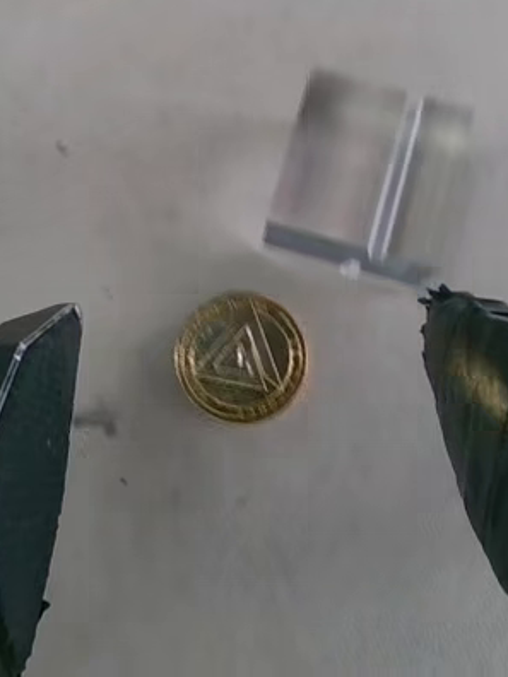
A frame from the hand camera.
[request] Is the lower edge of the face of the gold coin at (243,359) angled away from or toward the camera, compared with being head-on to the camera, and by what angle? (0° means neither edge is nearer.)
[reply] Toward the camera by 6 deg
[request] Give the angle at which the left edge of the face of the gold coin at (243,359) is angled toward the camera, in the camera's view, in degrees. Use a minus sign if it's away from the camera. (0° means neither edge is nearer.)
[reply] 1
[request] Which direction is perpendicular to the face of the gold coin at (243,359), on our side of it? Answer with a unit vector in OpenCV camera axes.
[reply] x=0.03, y=-0.14, z=-0.99
